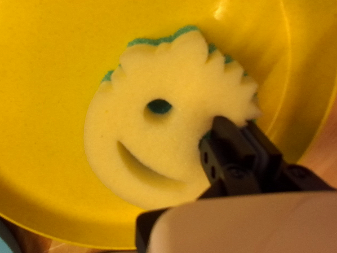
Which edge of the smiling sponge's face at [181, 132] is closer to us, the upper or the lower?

Upper

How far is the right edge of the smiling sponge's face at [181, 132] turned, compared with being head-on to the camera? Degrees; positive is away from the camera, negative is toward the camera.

7

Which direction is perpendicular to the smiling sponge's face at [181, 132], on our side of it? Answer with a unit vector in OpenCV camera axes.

x=0.08, y=0.36, z=-0.93

